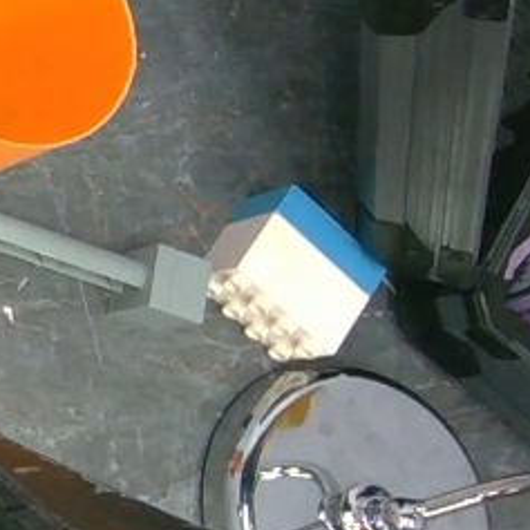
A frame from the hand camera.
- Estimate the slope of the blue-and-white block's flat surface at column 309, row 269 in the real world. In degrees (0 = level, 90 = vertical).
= 2 degrees
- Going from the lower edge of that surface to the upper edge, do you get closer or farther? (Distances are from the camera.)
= Farther
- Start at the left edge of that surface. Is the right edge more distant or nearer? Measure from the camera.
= More distant
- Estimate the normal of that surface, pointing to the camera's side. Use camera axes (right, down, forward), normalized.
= [0.65, -0.15, -0.74]
